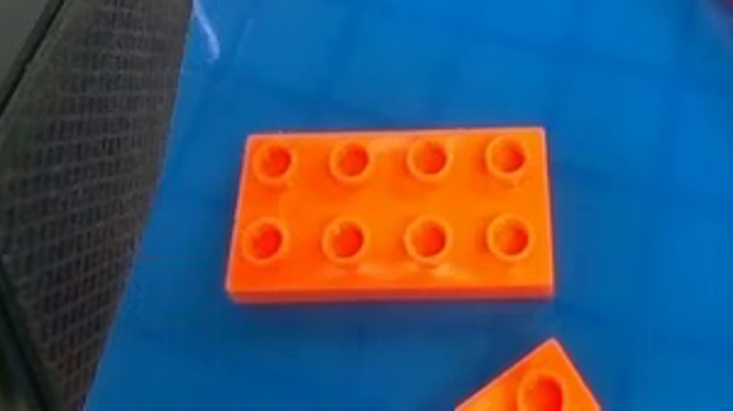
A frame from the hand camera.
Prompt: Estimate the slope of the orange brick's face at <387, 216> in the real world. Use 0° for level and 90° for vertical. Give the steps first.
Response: Normal (right, down, forward): (-0.16, -0.34, -0.93)
Up: (-0.14, -0.33, -0.93)
Result: 1°

